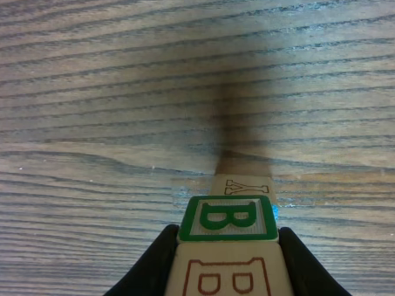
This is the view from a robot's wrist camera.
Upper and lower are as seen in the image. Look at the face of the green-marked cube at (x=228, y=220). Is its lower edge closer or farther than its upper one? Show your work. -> Normal (right, down, forward): (-0.03, -0.93, -0.37)
Result: closer
